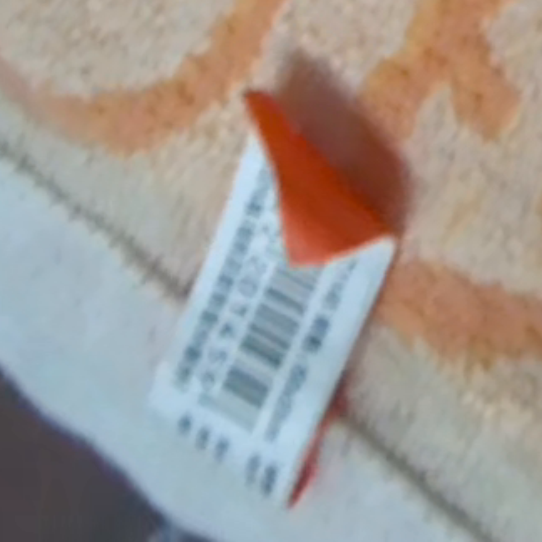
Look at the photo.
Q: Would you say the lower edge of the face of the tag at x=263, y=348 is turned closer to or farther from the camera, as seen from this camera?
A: farther
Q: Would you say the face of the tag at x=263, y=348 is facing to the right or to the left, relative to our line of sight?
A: left
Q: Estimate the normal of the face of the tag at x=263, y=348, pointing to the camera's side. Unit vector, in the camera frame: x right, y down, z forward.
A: (-0.57, 0.54, -0.62)
